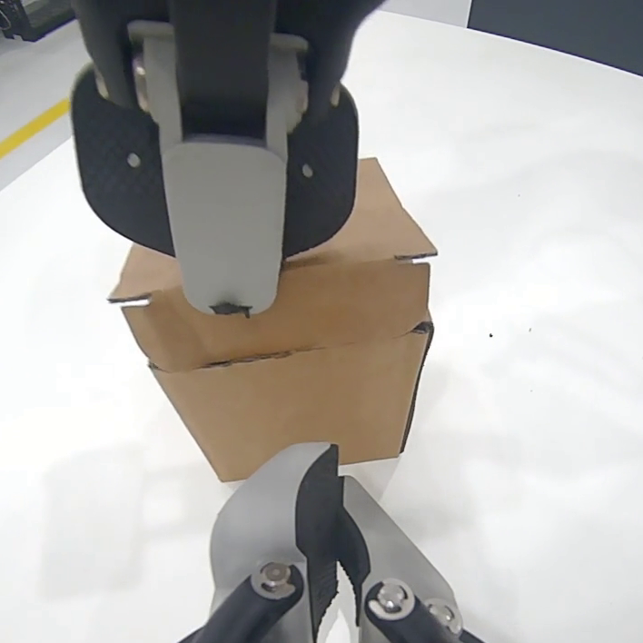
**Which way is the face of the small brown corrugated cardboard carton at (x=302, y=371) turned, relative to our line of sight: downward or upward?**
down

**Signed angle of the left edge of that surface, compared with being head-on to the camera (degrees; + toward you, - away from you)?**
7

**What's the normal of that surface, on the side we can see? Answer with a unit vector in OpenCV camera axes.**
(0.12, 0.55, -0.83)

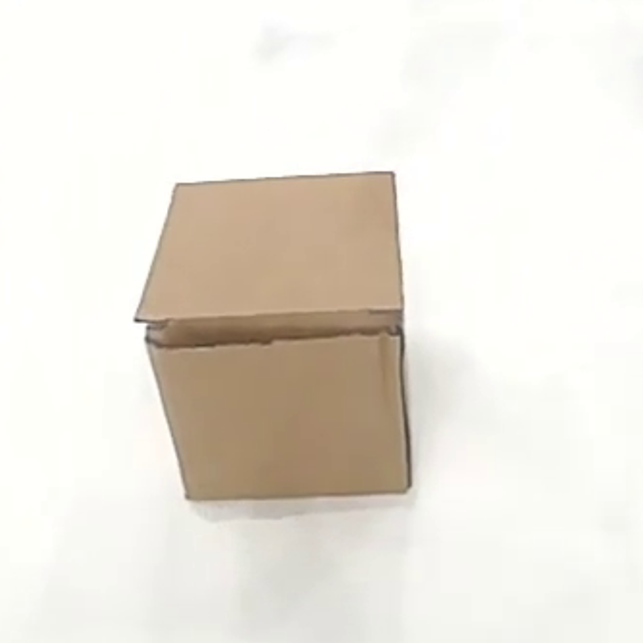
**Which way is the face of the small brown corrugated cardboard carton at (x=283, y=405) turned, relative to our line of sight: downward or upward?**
down

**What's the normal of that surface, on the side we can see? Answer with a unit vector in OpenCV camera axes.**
(-0.01, 0.68, -0.73)

